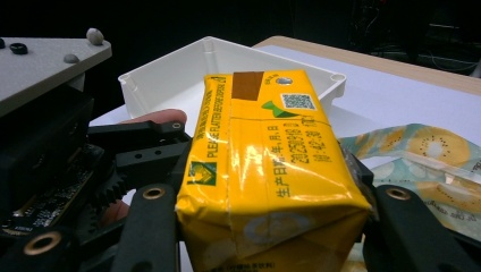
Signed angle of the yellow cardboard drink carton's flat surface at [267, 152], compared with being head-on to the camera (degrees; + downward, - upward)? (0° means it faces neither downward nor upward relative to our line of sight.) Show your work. Normal (right, down, forward): (-0.03, -0.69, -0.72)
Result: -40
